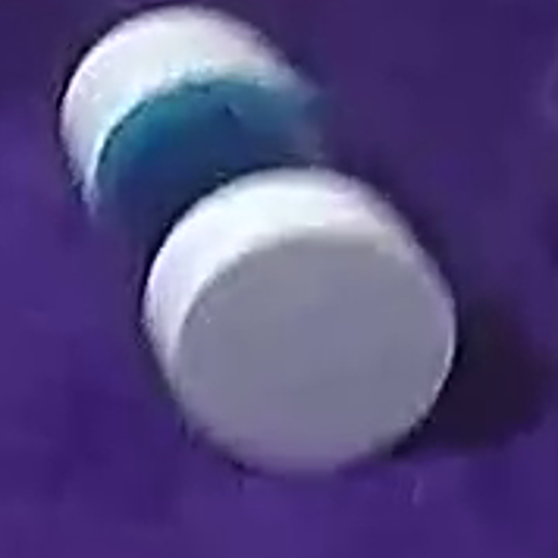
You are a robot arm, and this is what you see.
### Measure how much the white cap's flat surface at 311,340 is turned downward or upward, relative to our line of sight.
26° down.

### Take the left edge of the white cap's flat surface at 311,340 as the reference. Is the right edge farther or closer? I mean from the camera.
Farther.

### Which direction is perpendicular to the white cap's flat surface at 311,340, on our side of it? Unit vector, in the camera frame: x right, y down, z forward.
(0.19, 0.40, -0.90)

